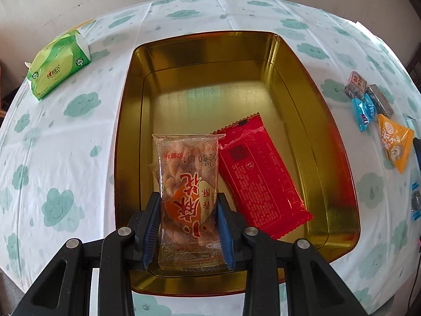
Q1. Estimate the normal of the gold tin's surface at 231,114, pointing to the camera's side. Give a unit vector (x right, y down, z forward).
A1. [-0.01, -0.36, -0.93]

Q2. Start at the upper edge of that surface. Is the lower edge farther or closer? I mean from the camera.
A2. Closer

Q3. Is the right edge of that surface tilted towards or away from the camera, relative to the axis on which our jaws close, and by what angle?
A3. Towards the camera by 8°

